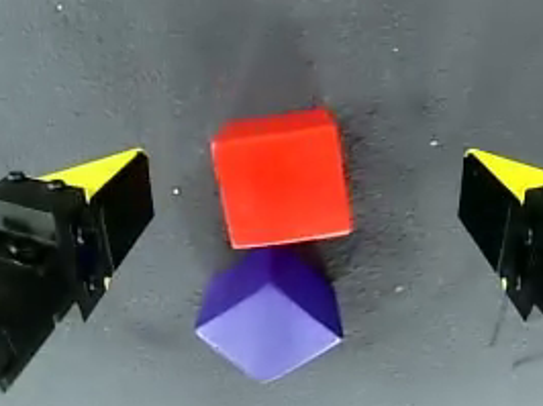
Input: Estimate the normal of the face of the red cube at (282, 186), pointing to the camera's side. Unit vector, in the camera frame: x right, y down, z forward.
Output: x=-0.03, y=0.37, z=-0.93
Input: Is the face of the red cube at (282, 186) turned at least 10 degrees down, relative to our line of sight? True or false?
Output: True.
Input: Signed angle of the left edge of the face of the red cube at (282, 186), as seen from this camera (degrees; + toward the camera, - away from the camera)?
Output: -1
